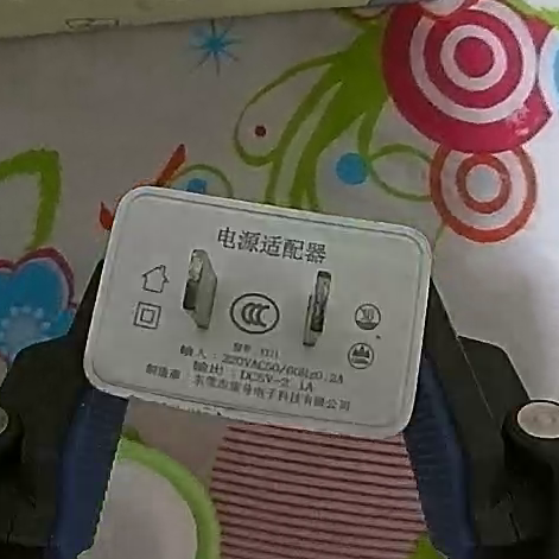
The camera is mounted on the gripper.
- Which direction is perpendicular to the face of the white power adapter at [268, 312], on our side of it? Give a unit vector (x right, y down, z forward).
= (-0.03, -0.16, -0.99)
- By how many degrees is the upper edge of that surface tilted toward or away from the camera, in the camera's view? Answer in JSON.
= {"direction": "away", "degrees": 6}
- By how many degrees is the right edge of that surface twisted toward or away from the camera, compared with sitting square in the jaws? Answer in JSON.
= {"direction": "toward", "degrees": 4}
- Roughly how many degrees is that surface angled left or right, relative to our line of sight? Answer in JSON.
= {"direction": "left", "degrees": 3}
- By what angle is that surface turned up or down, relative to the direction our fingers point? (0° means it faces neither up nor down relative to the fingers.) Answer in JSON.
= {"direction": "up", "degrees": 38}
